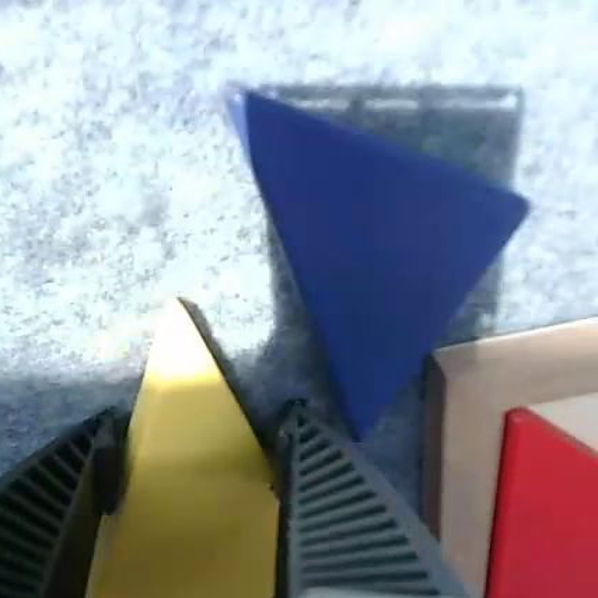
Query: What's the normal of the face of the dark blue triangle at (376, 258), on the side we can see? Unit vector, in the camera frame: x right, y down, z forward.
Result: [0.20, 0.42, -0.88]
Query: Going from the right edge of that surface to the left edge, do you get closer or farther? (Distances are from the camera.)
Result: closer
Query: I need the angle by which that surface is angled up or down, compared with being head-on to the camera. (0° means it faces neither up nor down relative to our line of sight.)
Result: down by 23 deg
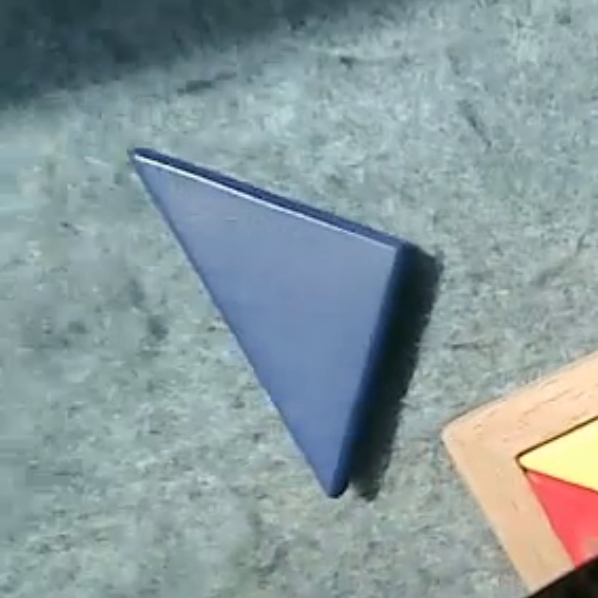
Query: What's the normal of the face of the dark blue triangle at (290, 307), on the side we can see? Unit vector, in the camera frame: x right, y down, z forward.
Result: [-0.39, 0.09, -0.92]
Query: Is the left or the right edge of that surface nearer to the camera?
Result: the right edge
